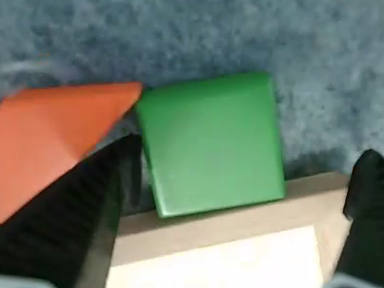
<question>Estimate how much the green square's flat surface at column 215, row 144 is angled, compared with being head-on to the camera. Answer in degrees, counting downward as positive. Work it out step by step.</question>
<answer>Normal (right, down, forward): x=0.05, y=0.44, z=-0.90
Result: 26</answer>
